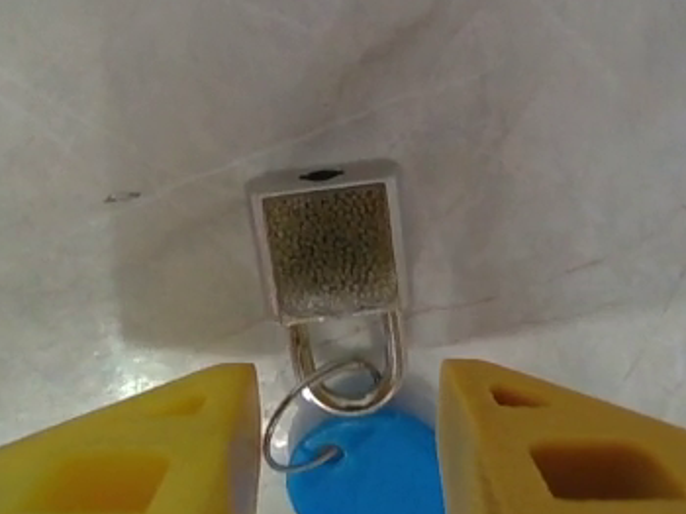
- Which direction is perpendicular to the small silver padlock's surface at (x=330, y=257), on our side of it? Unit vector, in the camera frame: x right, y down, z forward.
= [0.08, 0.42, -0.90]
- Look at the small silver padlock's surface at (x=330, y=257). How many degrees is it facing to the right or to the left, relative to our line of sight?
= right by 4 deg
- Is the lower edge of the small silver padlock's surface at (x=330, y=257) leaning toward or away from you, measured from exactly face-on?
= away
